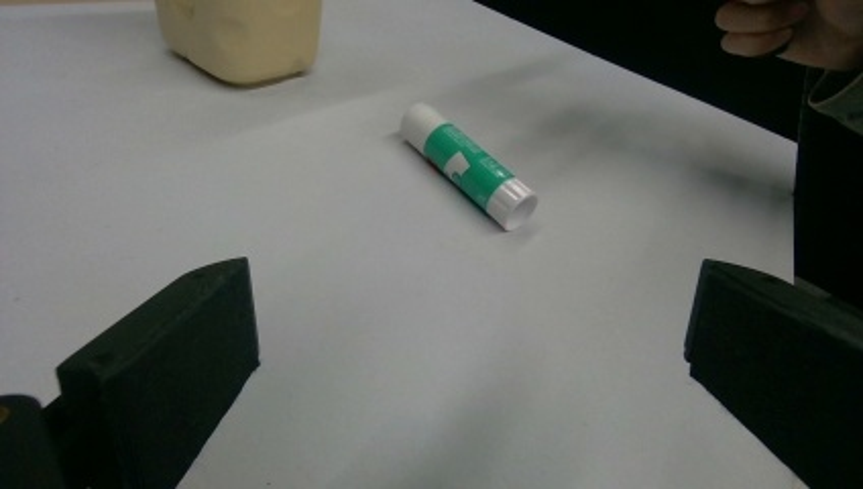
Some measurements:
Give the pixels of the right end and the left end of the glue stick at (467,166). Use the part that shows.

(526,218) and (406,113)

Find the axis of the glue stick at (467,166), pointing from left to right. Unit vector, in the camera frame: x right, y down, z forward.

(0.61, 0.65, -0.46)

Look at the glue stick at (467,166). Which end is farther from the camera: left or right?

Left

